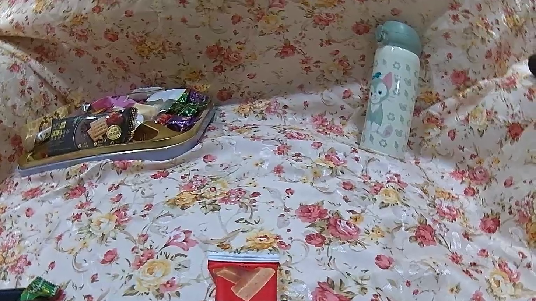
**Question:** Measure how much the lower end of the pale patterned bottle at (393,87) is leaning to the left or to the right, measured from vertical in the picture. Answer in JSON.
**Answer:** {"direction": "left", "degrees": 9}

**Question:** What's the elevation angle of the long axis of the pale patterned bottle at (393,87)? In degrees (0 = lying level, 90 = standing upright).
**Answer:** 69 degrees

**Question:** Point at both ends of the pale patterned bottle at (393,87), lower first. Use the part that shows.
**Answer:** (381,153) and (401,22)

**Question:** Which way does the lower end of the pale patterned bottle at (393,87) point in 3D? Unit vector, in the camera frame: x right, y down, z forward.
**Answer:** (-0.15, 0.98, 0.14)

